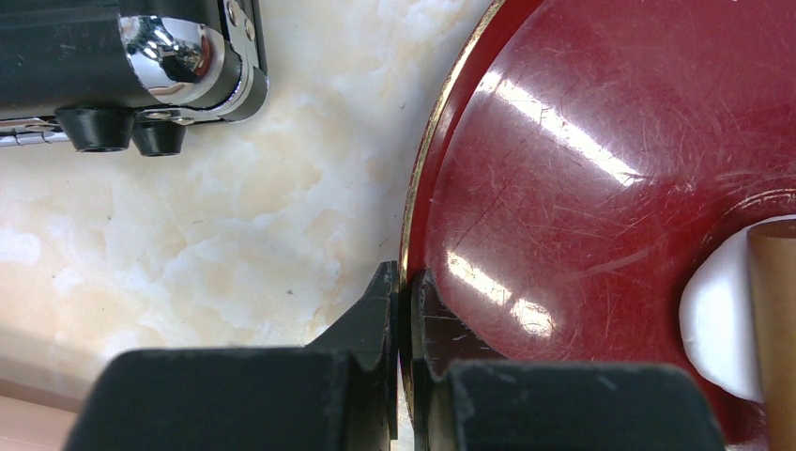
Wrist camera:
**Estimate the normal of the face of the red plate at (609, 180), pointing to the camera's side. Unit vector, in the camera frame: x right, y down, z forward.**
x=0.01, y=0.14, z=-0.99

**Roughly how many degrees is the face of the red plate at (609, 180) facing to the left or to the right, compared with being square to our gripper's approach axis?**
2° to the right.

